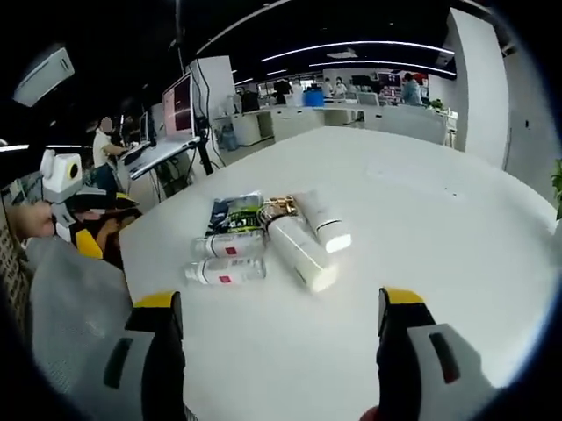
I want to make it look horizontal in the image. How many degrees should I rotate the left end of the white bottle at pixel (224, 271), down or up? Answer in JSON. {"turn": "up", "degrees": 2}
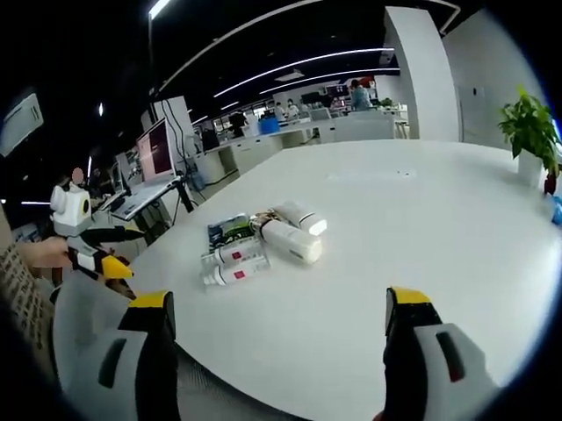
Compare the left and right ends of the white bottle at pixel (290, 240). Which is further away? left
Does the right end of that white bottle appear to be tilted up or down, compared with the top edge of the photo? down
